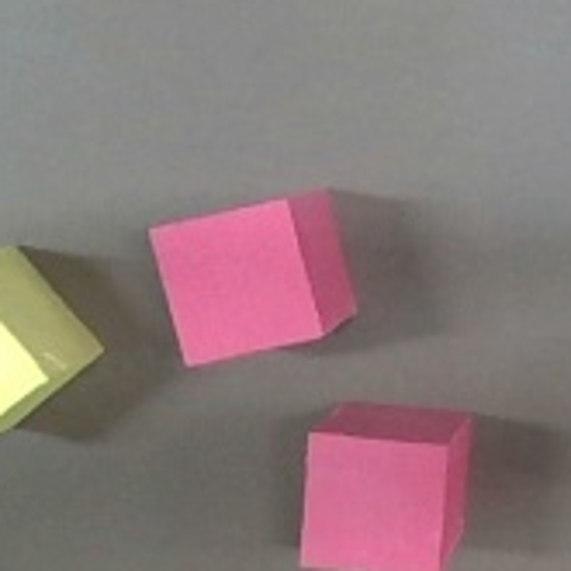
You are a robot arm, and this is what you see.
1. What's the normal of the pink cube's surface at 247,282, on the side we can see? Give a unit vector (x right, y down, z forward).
[-0.27, 0.15, -0.95]
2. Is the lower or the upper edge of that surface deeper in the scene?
Lower
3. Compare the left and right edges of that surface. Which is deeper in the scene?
Left
